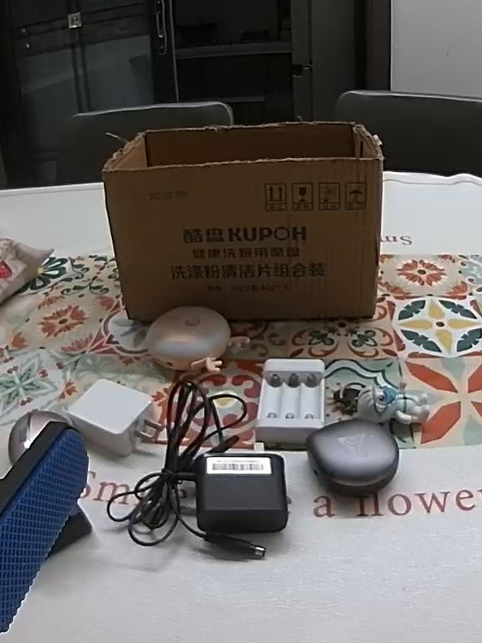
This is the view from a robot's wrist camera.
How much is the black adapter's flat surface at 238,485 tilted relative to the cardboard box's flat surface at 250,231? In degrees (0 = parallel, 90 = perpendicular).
83°
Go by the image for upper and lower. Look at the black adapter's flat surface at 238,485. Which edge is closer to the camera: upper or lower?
the lower edge
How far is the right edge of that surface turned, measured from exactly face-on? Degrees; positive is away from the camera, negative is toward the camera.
1
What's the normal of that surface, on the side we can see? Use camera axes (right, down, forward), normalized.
(0.04, -0.73, -0.68)
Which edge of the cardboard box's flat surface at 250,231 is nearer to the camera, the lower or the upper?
the upper edge
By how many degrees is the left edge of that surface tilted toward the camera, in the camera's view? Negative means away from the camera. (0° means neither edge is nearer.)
-6
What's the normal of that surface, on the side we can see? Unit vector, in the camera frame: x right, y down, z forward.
(-0.11, 0.58, -0.81)
